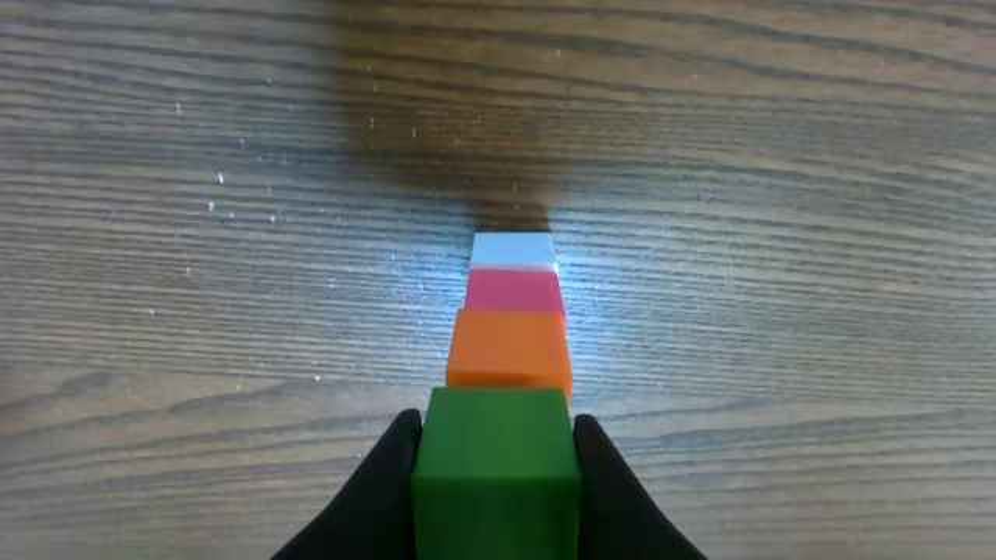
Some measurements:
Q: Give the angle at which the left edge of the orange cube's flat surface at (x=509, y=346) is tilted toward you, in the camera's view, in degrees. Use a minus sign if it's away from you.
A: 4
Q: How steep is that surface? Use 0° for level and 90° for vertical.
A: 86 degrees
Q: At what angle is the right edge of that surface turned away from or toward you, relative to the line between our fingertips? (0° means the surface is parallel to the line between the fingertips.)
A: 0 degrees
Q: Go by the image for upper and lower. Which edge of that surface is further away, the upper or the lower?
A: Upper
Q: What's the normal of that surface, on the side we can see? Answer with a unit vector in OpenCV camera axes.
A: (0.03, -0.88, -0.47)
